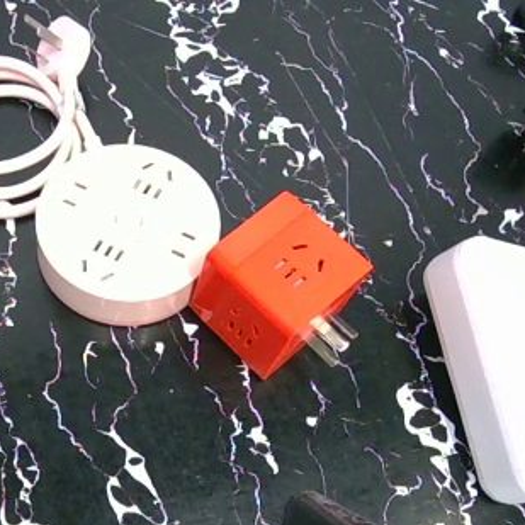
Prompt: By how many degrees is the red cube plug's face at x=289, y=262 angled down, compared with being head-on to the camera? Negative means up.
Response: -32

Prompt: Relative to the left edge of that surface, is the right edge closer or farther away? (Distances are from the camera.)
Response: farther away

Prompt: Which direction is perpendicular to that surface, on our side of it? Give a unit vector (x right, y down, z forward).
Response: (0.23, -0.52, -0.83)

